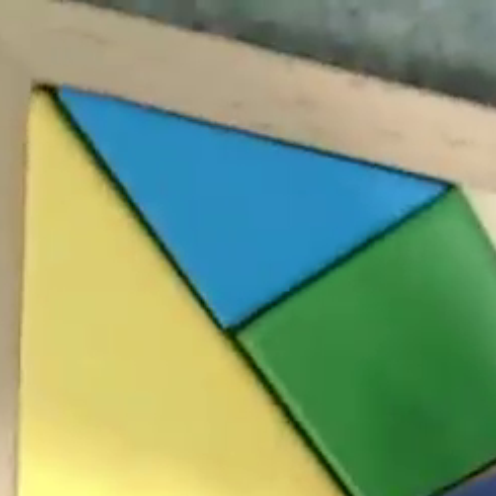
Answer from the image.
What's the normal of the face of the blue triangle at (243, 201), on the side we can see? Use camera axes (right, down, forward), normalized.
[-0.14, 0.24, -0.96]
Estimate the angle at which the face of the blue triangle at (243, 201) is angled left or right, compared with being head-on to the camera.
left by 8°
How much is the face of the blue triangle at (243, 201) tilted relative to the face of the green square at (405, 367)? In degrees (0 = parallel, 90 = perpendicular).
1°
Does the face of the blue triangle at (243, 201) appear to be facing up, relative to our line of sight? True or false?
false
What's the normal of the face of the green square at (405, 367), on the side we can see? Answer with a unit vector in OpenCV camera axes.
[-0.12, 0.24, -0.96]
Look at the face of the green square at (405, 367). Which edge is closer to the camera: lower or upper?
upper
